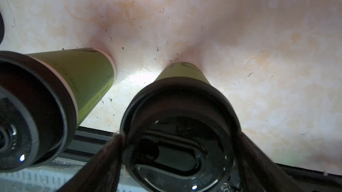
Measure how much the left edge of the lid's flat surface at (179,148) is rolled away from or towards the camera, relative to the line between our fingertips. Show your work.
Normal (right, down, forward): (-0.06, 0.44, -0.90)
Line between the fingertips: (1.00, 0.00, -0.04)
Result: 1 degree away from the camera
